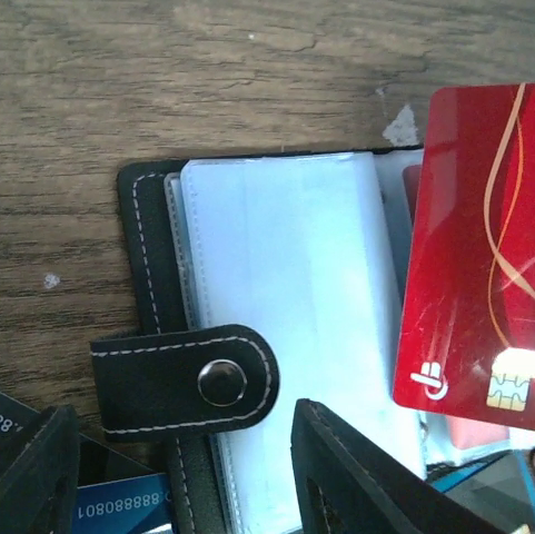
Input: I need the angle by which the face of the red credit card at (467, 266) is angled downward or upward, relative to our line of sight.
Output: Down by 7°
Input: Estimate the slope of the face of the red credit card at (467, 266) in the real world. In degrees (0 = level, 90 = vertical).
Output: 48°
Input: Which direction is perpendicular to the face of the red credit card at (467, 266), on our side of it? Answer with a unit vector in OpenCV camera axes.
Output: x=-0.29, y=0.12, z=-0.95
